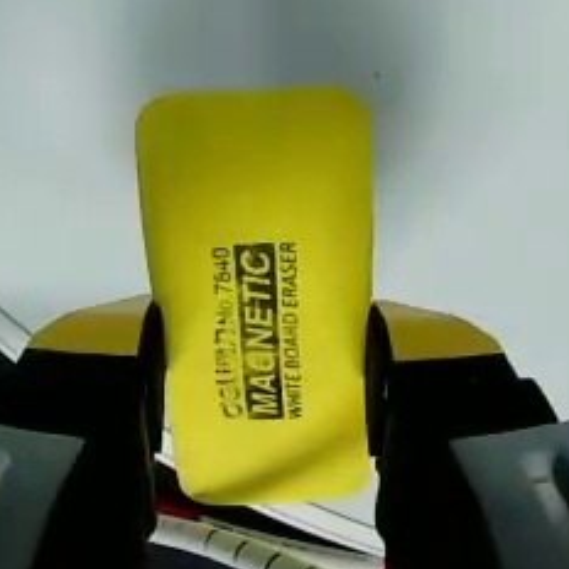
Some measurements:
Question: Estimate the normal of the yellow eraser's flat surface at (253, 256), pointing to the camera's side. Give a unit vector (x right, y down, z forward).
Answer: [0.05, 0.21, -0.98]

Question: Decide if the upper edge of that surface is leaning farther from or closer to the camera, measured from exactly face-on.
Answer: Closer to the camera.

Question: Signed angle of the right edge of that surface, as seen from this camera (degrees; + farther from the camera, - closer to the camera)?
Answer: 0

